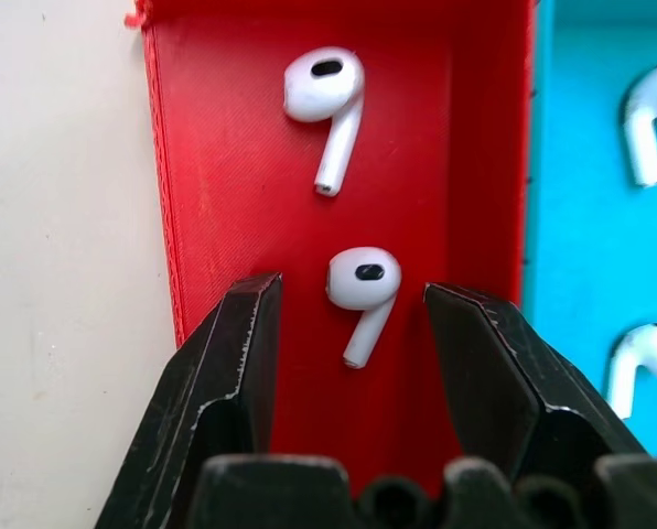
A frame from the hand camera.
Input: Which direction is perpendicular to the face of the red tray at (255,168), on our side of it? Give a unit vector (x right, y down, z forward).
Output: x=0.14, y=0.15, z=-0.98
